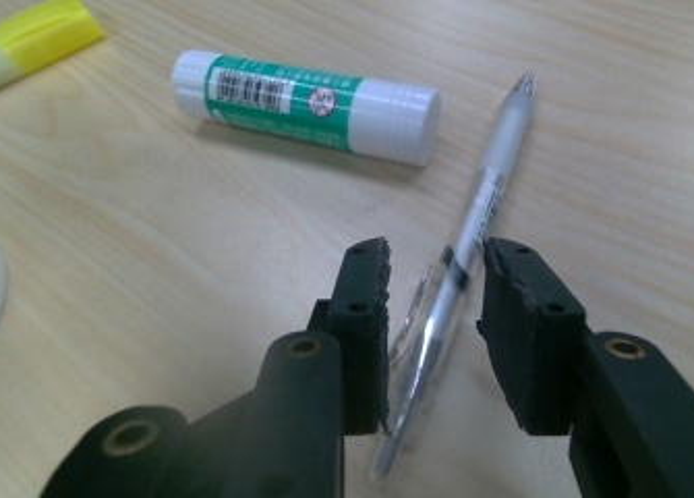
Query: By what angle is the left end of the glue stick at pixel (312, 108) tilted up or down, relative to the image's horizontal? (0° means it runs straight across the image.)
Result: up by 11°
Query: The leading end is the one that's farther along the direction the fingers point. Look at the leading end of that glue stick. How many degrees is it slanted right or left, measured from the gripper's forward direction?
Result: left by 73°
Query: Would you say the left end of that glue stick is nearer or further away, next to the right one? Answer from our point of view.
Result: further away
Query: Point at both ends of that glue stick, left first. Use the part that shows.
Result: (172, 80) and (436, 133)
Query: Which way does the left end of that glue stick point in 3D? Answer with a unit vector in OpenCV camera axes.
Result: x=-0.91, y=-0.25, z=0.32
